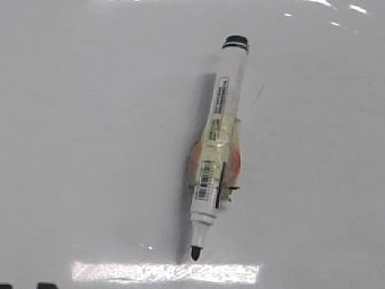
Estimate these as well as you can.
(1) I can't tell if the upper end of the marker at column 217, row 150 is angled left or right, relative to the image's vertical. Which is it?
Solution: right
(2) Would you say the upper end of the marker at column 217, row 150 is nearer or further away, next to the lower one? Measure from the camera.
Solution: further away
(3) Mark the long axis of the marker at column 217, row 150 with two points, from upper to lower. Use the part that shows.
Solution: column 238, row 35 and column 197, row 260
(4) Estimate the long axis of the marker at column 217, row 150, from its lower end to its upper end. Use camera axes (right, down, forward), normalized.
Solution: [0.16, -0.95, 0.27]
